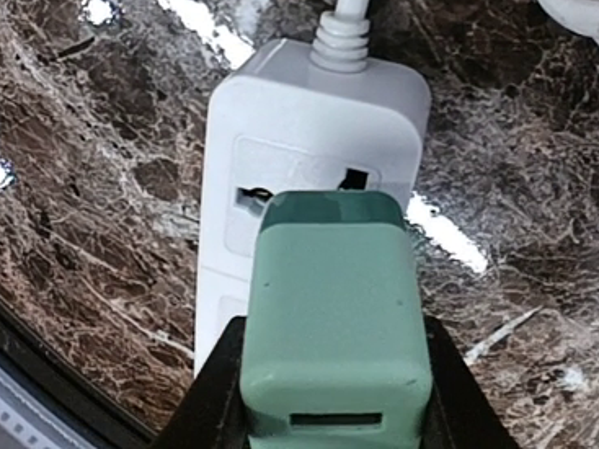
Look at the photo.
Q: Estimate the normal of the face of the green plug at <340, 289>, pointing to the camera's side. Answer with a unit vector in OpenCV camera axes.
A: x=0.00, y=-0.76, z=-0.65
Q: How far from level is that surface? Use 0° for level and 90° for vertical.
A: 83 degrees.
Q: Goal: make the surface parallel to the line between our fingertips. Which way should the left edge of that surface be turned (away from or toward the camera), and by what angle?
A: Turn it away from the camera by 2 degrees.
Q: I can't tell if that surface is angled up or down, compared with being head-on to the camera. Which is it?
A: Up.
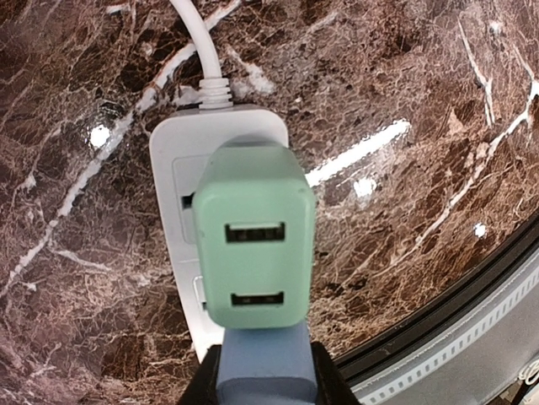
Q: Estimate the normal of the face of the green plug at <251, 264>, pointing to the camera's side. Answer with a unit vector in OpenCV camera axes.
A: x=0.06, y=0.37, z=-0.93
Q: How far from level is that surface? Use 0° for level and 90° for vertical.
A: 6 degrees.
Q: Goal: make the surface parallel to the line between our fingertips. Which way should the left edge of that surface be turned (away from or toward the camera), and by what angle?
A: Turn it away from the camera by 3 degrees.
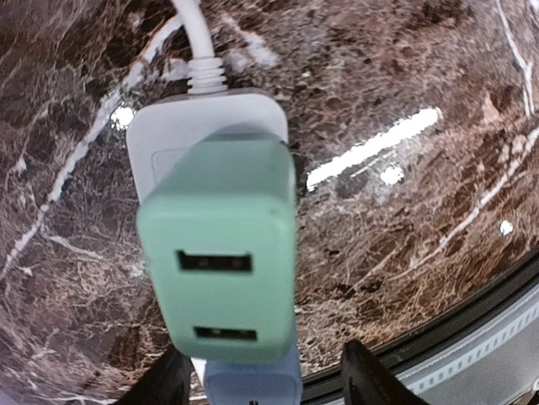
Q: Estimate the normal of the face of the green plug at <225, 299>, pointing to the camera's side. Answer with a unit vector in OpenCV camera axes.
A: x=-0.04, y=0.41, z=-0.91
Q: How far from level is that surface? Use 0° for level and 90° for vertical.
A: 7 degrees.
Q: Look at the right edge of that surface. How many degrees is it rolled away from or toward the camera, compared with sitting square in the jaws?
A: Toward the camera by 3 degrees.
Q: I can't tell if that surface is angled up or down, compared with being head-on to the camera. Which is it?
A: Down.
